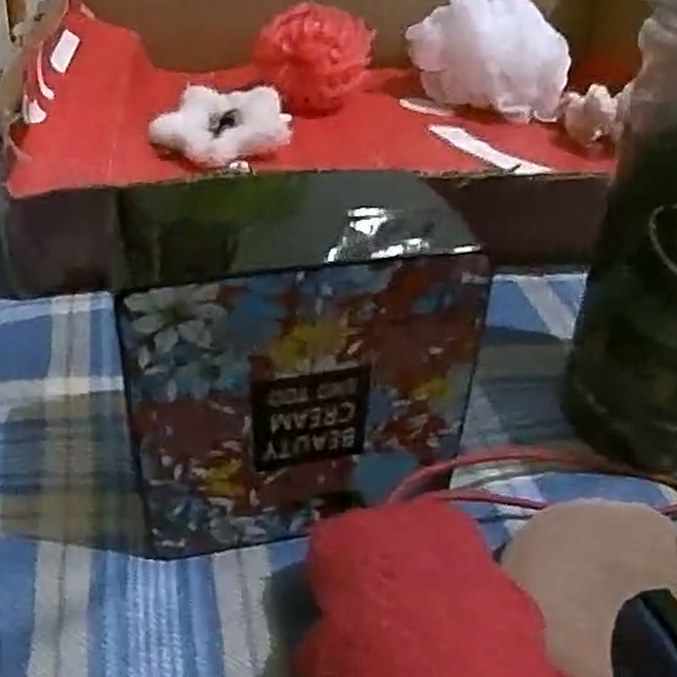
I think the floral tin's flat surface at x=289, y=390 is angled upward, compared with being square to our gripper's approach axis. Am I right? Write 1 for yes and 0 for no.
0

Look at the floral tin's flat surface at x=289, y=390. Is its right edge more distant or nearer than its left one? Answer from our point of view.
More distant.

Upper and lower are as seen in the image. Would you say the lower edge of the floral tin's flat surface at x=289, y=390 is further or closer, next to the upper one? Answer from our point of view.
Further.

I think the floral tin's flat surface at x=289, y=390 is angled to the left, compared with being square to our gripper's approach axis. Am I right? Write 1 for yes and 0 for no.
0

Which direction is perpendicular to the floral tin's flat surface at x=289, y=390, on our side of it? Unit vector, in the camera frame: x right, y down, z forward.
x=0.31, y=0.54, z=-0.78

